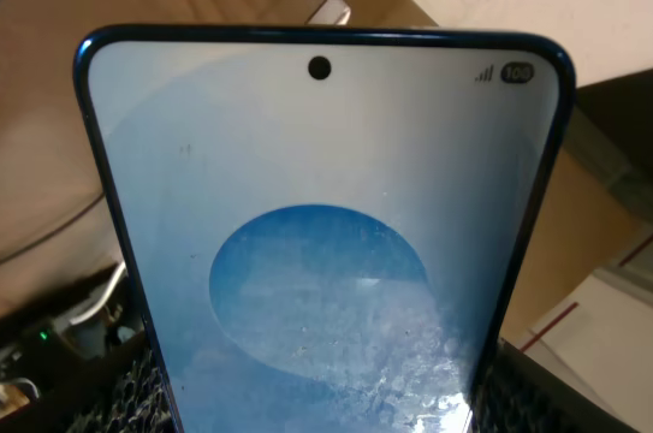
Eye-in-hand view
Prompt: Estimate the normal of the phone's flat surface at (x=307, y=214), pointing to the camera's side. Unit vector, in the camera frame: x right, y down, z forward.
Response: x=-0.04, y=0.43, z=-0.90

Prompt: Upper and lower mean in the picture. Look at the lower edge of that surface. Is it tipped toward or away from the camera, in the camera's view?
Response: away

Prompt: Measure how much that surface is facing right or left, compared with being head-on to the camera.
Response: left by 5°

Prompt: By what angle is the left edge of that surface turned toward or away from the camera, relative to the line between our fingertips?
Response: away by 2°

